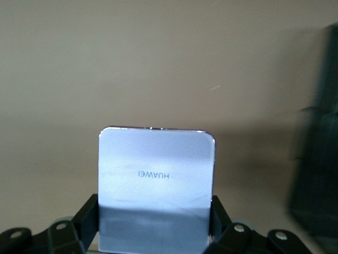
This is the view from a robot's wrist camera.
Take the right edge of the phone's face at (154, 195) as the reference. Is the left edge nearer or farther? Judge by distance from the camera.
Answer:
Farther.
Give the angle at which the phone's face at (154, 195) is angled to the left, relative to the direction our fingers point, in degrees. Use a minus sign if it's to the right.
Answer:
5
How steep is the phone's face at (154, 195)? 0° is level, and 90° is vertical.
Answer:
7°.
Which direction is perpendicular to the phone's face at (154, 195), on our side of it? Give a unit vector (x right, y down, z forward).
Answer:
(-0.09, 0.03, -1.00)
